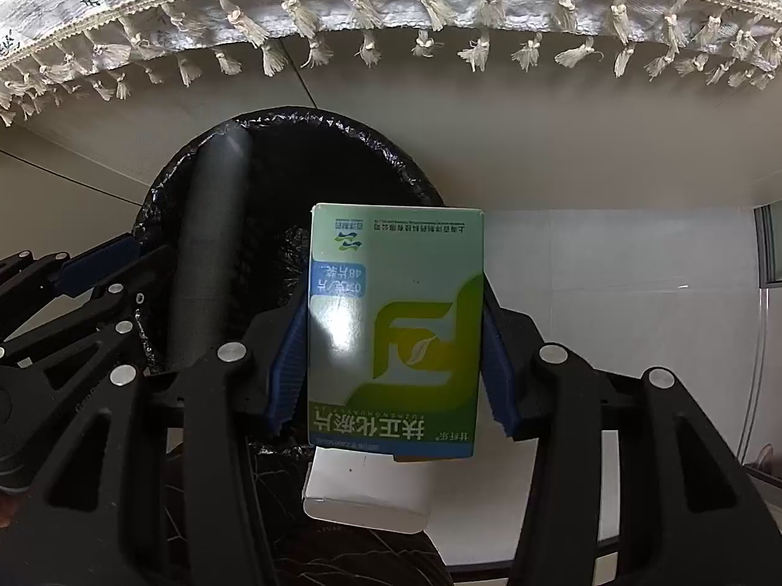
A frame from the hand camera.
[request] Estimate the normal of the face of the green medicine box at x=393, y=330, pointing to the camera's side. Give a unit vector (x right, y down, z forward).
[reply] x=-0.08, y=0.05, z=-1.00
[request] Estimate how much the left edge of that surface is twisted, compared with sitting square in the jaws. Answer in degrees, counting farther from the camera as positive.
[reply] 4
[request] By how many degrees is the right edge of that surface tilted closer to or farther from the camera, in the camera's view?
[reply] 4 degrees closer
